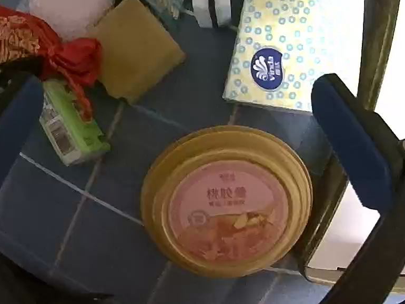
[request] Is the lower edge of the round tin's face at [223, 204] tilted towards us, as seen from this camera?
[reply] no
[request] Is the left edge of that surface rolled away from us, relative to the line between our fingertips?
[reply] yes
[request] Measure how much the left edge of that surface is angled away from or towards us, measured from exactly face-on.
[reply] 0 degrees
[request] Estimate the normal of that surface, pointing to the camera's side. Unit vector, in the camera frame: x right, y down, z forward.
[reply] x=-0.07, y=0.08, z=-0.99
